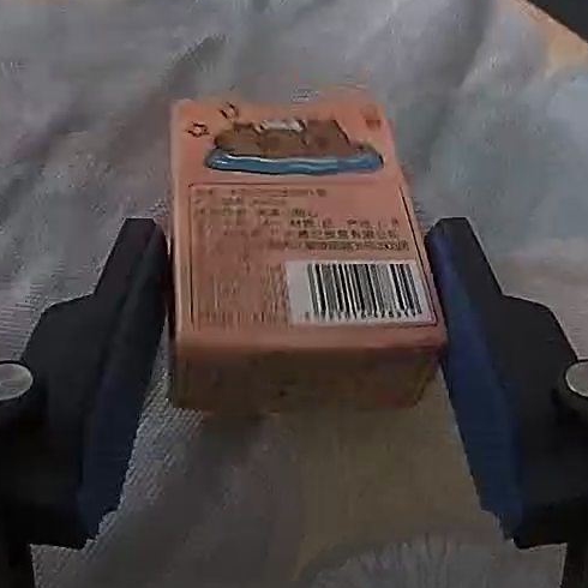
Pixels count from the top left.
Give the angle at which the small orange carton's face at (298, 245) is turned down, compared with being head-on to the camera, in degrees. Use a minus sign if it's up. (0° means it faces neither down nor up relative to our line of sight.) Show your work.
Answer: Normal (right, down, forward): [0.08, -0.53, -0.84]
Result: -36
